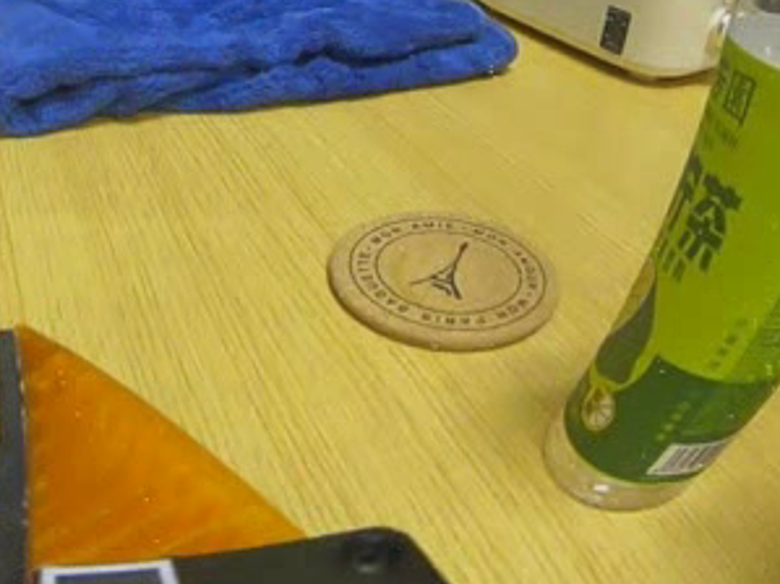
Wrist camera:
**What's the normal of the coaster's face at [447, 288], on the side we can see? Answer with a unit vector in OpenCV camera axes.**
x=0.21, y=-0.75, z=-0.63

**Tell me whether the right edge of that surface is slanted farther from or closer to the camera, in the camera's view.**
Farther

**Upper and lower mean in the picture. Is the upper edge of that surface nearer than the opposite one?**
No

